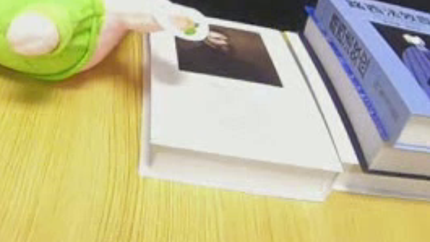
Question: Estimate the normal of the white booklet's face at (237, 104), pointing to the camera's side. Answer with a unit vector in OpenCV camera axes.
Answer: (0.27, -0.76, -0.59)

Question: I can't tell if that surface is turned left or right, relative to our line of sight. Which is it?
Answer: Right.

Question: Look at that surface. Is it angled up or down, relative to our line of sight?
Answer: Up.

